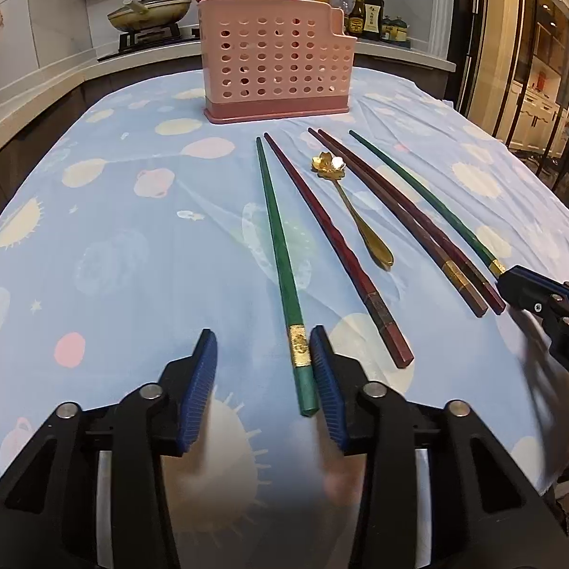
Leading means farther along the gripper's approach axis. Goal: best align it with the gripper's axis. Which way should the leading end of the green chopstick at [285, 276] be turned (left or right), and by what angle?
turn it right by 6°
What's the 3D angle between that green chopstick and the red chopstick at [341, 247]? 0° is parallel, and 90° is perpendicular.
10°
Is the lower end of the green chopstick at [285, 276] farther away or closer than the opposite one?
closer
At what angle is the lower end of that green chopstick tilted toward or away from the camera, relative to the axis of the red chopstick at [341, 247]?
toward by 4°
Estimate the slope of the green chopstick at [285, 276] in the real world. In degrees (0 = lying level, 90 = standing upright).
1°
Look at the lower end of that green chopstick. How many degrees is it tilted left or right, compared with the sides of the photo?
right by 11°
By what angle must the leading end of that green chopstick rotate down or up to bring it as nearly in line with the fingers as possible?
turn it down by 31°
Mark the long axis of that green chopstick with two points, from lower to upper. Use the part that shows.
[310, 416] and [257, 137]
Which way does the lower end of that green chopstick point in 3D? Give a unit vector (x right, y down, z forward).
x=0.14, y=0.78, z=-0.61
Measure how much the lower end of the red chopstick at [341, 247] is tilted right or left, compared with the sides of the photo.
right by 31°
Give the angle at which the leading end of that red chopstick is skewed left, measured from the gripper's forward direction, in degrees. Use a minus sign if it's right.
17
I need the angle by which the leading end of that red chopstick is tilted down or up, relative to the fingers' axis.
up by 32°
